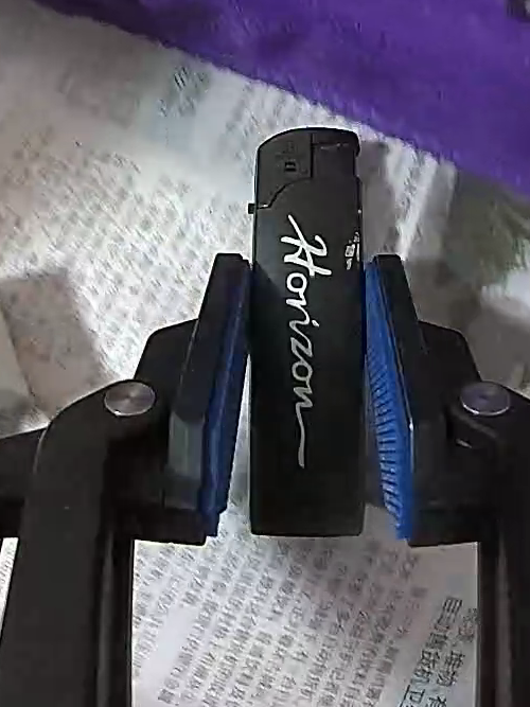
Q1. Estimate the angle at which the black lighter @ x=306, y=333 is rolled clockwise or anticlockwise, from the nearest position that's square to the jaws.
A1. Anticlockwise by 1 degree

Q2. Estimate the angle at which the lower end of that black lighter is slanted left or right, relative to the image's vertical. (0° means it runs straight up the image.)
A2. Right by 1 degree

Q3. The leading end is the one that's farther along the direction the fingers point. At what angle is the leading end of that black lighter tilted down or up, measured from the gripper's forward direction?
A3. Up by 49 degrees

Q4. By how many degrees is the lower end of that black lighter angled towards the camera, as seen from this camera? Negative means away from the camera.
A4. 8

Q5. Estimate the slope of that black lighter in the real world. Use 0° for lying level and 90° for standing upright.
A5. 1 degree

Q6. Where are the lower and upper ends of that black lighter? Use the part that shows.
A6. x=309, y=535 and x=304, y=128

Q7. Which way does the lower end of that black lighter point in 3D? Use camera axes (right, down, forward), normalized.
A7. [-0.01, 1.00, -0.09]

